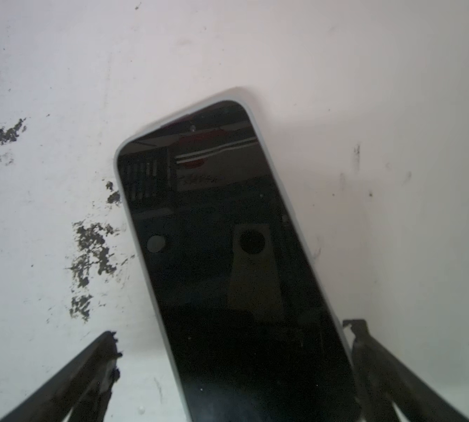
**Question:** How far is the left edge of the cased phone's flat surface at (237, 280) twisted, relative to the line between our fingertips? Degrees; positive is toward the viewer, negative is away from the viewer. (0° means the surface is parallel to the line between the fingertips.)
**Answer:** -8

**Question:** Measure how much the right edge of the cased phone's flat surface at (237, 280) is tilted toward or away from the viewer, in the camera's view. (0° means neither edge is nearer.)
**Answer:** 7° toward the viewer

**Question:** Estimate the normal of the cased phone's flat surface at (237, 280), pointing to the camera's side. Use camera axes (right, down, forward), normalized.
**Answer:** x=-0.12, y=-0.15, z=-0.98

